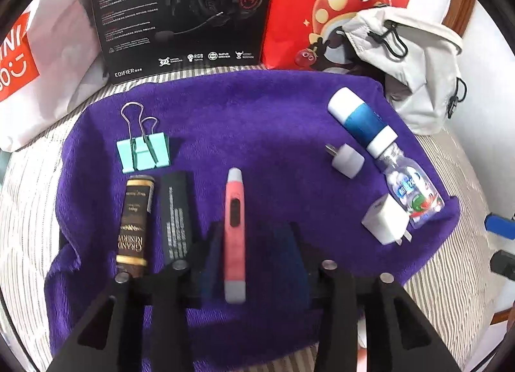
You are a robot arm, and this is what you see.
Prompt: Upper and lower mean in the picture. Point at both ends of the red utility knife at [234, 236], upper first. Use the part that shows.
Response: [235, 167] and [236, 303]

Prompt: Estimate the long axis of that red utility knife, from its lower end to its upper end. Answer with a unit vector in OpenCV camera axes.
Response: (-0.05, -0.89, 0.46)

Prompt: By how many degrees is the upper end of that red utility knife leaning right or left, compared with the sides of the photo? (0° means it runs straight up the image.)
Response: Left by 1 degree.

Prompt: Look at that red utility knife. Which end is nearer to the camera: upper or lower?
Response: Lower.

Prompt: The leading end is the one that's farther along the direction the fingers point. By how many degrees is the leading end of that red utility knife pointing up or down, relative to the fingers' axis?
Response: Up by 45 degrees.

